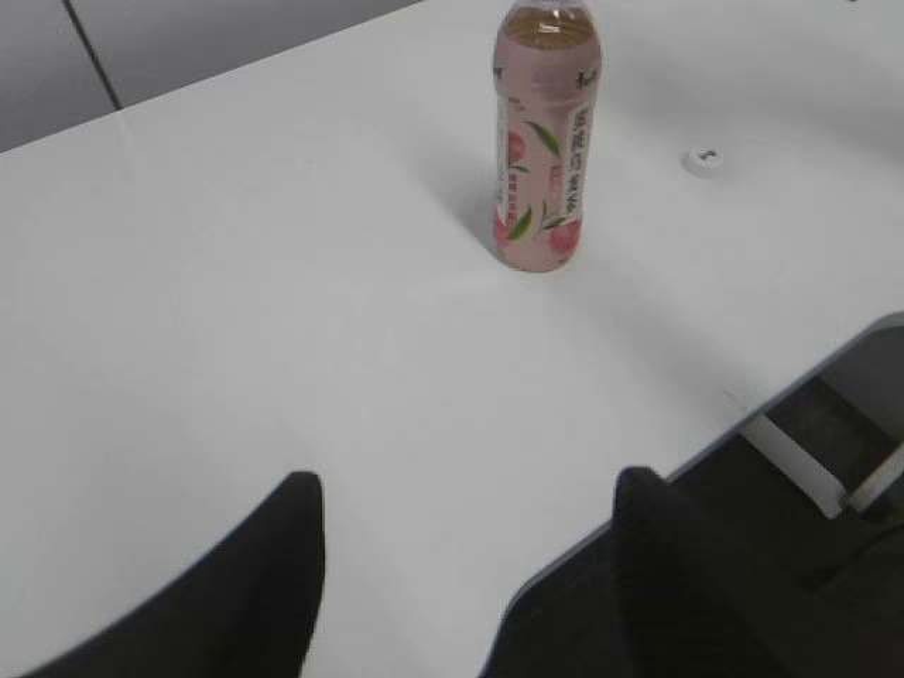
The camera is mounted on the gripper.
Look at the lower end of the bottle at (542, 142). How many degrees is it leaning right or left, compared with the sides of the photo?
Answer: 4° left
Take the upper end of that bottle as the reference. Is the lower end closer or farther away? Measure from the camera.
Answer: farther away
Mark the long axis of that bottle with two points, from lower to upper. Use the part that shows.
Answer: (533, 271) and (552, 0)
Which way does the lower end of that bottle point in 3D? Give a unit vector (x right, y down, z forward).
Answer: x=0.03, y=0.68, z=0.73
